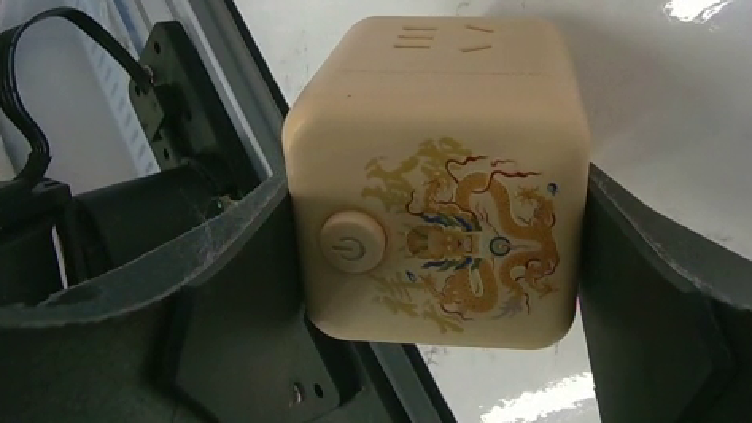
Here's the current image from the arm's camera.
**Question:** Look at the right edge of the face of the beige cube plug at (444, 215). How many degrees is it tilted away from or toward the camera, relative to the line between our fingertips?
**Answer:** Toward by 4 deg.

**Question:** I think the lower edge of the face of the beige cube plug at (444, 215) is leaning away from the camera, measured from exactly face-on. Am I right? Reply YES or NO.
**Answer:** YES

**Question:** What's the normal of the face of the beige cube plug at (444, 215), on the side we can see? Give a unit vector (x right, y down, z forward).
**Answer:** (-0.18, 0.49, -0.85)

